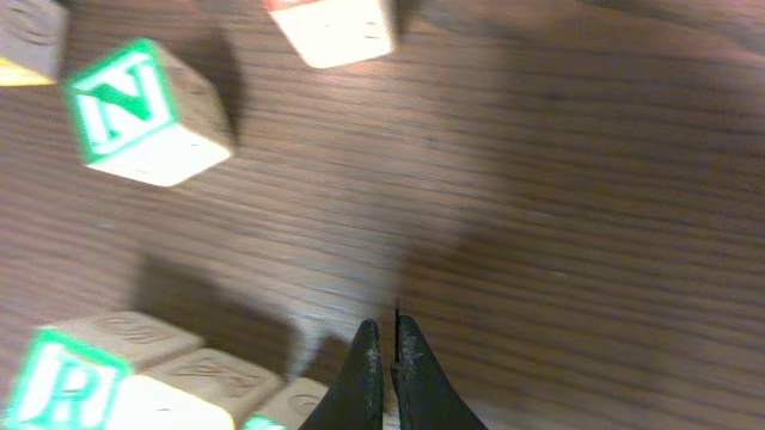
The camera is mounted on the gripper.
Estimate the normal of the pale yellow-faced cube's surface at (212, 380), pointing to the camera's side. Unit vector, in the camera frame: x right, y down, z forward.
x=0.28, y=-0.96, z=0.04

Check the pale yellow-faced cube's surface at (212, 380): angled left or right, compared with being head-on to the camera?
Right

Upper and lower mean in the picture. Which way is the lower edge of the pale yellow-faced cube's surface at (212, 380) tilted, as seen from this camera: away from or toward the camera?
Toward

